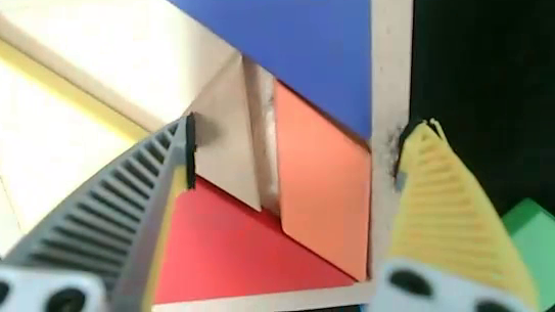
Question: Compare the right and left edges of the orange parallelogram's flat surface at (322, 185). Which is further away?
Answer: the right edge

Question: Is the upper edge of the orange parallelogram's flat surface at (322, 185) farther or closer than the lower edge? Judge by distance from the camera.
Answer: closer

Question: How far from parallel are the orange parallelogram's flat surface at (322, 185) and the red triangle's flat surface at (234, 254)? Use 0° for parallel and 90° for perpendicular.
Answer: 1°

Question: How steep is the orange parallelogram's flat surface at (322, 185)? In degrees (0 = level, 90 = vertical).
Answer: 1°

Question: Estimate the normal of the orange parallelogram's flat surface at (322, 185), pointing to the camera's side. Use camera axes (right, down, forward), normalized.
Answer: [0.12, 0.57, -0.82]

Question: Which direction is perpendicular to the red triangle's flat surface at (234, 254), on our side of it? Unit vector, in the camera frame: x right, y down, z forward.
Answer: [0.11, 0.57, -0.82]

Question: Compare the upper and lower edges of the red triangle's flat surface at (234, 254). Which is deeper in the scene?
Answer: the lower edge

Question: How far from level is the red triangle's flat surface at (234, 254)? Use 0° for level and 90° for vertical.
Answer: 1°

